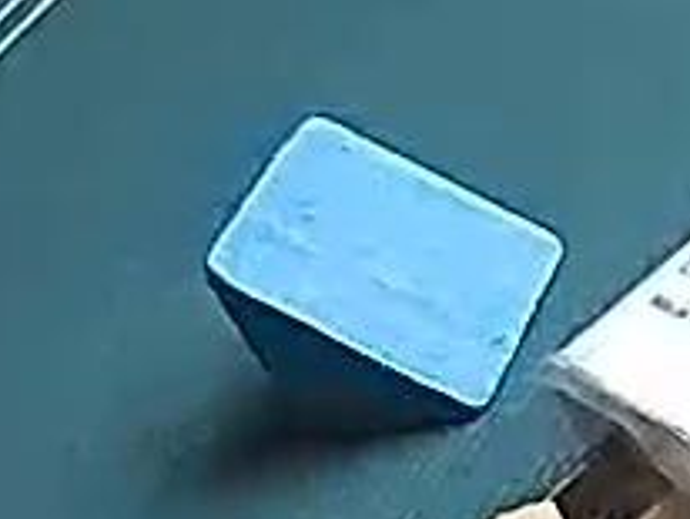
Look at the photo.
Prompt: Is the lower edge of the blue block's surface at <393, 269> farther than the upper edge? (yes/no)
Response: No

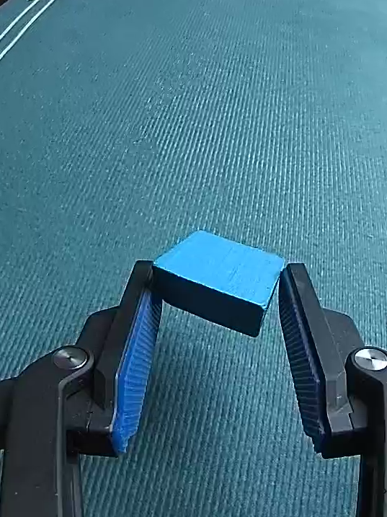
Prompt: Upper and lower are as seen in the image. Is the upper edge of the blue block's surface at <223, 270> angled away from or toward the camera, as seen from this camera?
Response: Away

